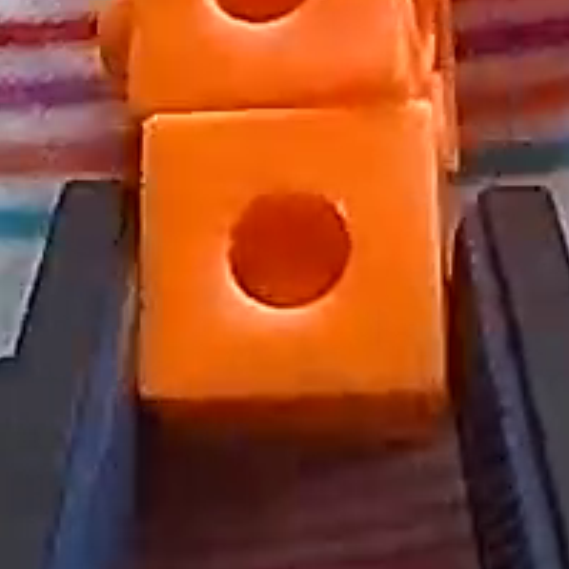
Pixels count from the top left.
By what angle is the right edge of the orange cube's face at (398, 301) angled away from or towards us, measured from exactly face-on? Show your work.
Normal (right, down, forward): x=-0.01, y=-0.18, z=-0.98
Result: 3 degrees away from us
